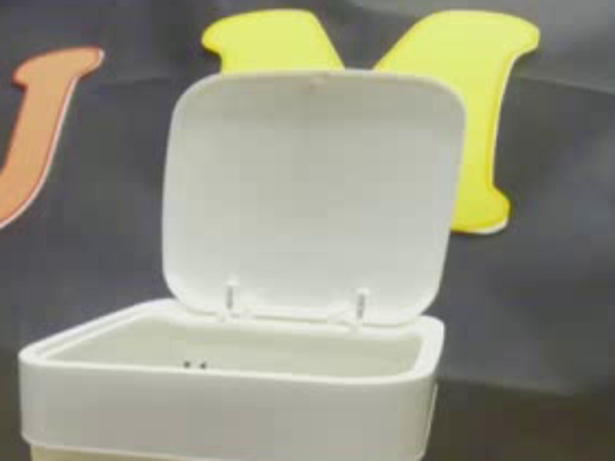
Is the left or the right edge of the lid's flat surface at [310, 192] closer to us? the right edge
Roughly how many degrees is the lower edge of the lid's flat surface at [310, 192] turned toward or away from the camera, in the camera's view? 0 degrees
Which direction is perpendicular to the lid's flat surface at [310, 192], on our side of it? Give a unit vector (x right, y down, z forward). x=-0.24, y=0.07, z=-0.97
